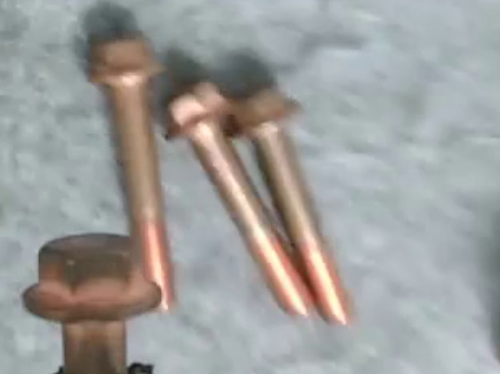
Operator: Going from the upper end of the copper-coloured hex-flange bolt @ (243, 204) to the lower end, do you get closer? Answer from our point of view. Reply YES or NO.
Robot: NO
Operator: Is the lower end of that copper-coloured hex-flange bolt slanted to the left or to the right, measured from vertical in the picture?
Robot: right
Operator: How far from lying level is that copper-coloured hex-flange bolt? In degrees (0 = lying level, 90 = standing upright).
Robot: 7 deg
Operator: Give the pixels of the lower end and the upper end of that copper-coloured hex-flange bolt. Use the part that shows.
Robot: (301, 316) and (185, 91)
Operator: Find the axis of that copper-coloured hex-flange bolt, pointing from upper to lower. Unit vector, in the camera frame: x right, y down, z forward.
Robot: (0.43, 0.84, 0.33)
